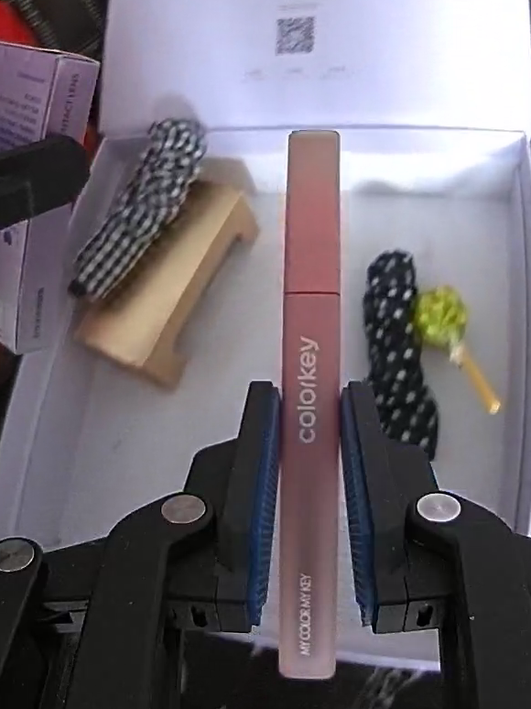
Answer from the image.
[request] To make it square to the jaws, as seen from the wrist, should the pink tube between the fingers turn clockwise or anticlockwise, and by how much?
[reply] turn it 1° anticlockwise
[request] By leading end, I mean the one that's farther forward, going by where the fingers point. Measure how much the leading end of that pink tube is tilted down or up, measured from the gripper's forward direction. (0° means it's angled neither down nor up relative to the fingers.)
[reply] 55° up
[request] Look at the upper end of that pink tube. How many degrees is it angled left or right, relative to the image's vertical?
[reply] 1° right
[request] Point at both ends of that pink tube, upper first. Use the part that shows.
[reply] <315, 131> and <306, 680>
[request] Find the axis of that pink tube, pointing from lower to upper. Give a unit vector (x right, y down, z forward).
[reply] [0.04, -0.99, 0.16]
